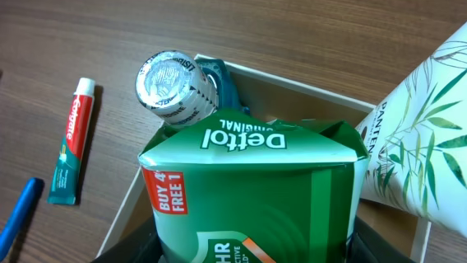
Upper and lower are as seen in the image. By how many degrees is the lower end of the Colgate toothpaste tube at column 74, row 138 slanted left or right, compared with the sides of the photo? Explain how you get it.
Ends: lower column 60, row 204; upper column 88, row 78
Result: Left by 13°.

